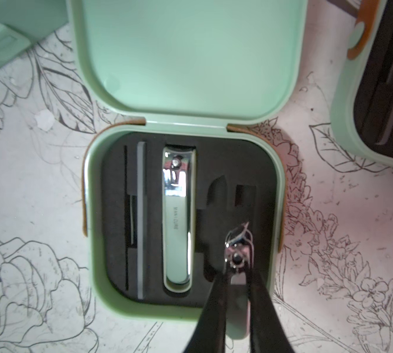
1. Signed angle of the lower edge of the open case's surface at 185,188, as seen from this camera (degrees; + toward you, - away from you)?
-17
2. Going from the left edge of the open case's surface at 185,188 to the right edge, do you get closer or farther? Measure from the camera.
Closer.
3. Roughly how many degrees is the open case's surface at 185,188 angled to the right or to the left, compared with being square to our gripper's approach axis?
Right by 3°.
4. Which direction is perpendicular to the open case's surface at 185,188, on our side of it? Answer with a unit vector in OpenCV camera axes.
[-0.15, 0.24, -0.96]
